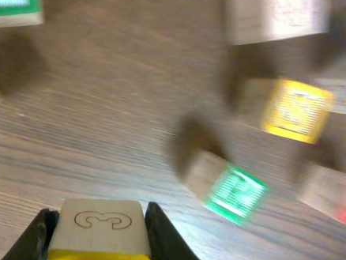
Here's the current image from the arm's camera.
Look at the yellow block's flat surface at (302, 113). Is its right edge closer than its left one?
No.
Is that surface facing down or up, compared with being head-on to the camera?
Down.
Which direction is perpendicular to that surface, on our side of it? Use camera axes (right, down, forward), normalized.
x=0.37, y=0.31, z=-0.88
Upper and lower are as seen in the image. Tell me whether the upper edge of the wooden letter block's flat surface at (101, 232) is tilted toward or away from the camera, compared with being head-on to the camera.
Away.
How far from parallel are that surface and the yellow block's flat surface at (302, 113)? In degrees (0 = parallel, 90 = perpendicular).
87°.
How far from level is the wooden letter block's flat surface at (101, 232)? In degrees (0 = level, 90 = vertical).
82°.
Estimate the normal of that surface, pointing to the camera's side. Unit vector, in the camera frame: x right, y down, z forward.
x=0.11, y=-0.94, z=-0.34
